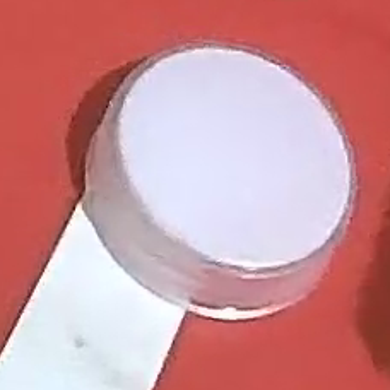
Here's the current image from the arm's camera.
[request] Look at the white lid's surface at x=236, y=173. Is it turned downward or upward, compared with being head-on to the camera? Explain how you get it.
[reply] Normal (right, down, forward): x=0.26, y=-0.45, z=-0.85
Result: Up
